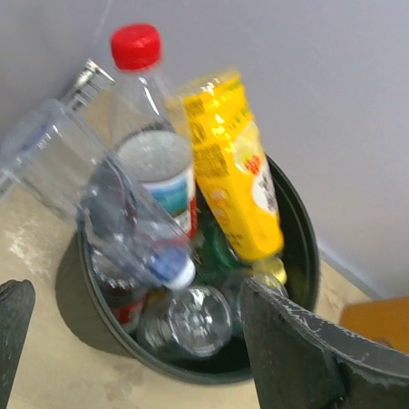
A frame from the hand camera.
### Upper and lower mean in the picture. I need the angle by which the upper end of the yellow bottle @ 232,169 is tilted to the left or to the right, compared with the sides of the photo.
to the left by 16°

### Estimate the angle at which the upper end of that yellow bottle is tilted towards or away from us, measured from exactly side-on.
towards us by 23°

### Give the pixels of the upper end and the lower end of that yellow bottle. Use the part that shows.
205,77 and 258,260

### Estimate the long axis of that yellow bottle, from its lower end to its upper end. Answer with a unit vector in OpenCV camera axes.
(-0.29, -0.86, -0.43)

